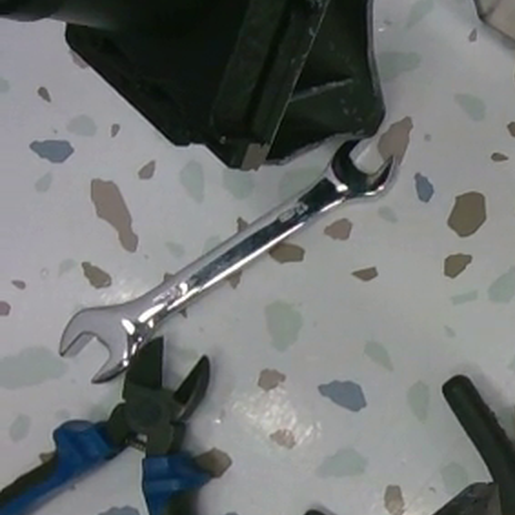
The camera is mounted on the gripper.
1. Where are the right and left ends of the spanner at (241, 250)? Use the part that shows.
(392, 149) and (72, 363)
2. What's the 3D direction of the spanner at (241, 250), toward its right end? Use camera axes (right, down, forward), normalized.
x=0.78, y=-0.58, z=-0.22
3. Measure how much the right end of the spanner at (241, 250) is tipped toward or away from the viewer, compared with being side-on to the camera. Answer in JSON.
{"direction": "toward", "degrees": 14}
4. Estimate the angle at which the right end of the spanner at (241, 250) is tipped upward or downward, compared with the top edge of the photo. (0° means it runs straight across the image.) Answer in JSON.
{"direction": "up", "degrees": 34}
